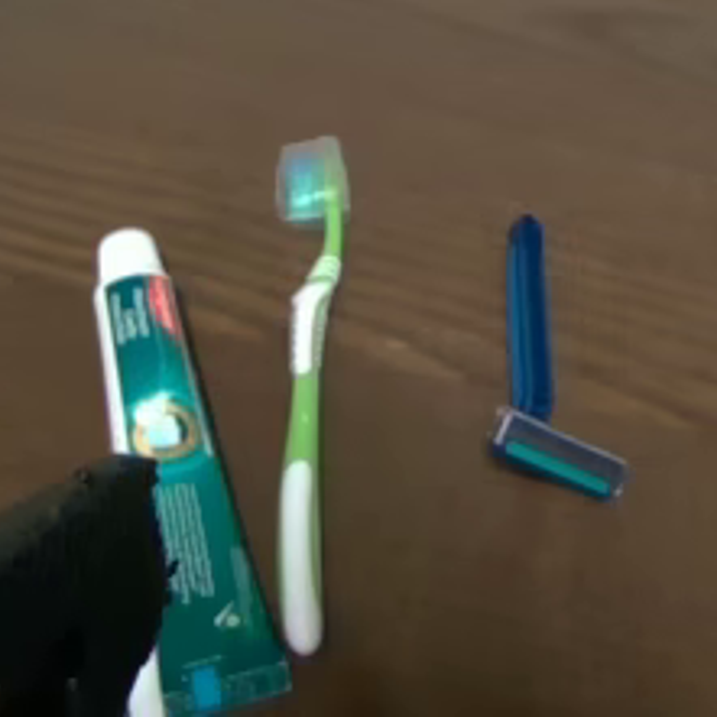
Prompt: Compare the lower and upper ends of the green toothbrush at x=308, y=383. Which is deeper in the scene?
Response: upper

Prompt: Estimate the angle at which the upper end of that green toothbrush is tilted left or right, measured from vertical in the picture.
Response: 3 degrees right

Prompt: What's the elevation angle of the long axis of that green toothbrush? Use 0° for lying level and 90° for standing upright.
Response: 0 degrees

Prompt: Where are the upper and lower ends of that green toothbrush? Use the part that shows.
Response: x=322, y=137 and x=293, y=655

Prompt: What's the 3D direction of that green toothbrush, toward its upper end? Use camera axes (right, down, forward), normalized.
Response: x=-0.01, y=-0.73, z=0.69

